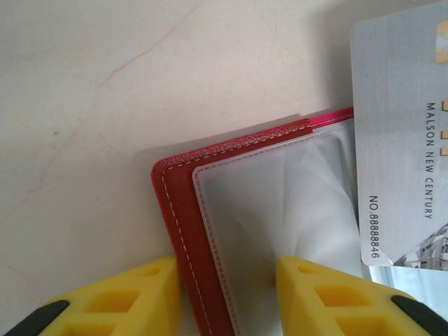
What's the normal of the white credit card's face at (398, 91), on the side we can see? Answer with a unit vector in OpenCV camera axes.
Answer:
x=-0.41, y=0.27, z=-0.87
